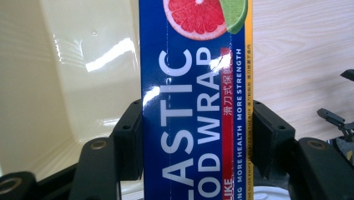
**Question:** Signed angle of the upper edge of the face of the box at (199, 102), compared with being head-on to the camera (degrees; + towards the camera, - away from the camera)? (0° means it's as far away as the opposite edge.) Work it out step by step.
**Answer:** Normal (right, down, forward): [0.01, 0.04, -1.00]
Result: 3

